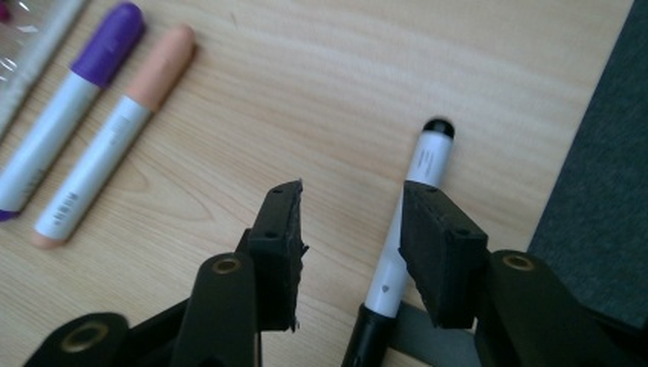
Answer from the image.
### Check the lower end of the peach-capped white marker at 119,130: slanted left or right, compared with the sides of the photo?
left

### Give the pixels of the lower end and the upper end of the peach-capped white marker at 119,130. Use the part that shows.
40,247 and 189,27

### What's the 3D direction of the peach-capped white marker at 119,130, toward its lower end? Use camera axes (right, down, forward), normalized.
x=-0.54, y=0.84, z=-0.04

